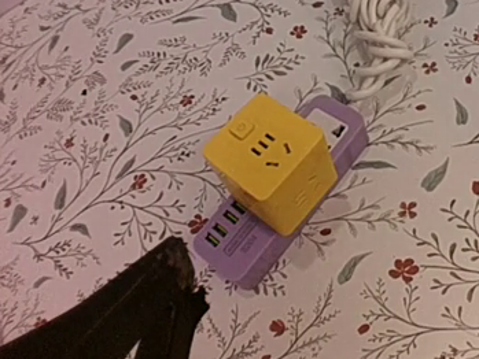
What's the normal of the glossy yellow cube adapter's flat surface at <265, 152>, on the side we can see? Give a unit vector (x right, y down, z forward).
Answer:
[-0.30, -0.44, -0.84]
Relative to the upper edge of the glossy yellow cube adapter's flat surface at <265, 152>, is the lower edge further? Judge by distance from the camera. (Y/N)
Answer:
N
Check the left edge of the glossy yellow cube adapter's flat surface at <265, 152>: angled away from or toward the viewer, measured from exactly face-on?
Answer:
away from the viewer
